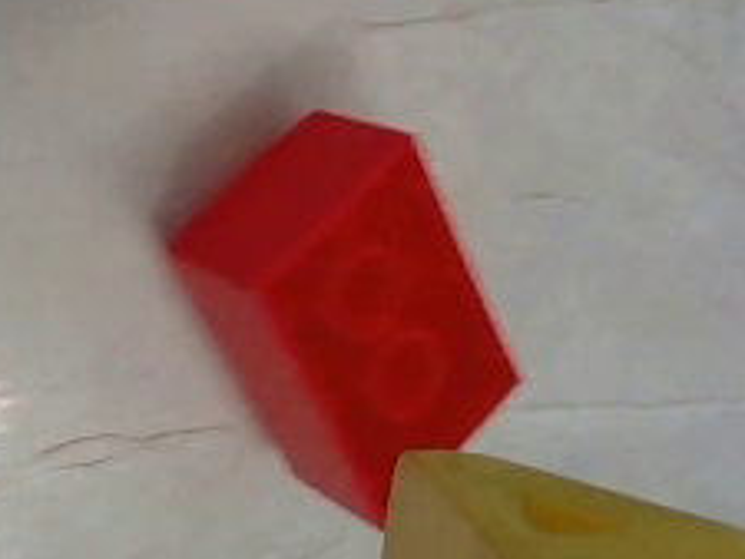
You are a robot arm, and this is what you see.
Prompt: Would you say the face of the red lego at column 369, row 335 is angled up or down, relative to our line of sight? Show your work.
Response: Normal (right, down, forward): [0.71, 0.26, -0.65]
Result: Down.

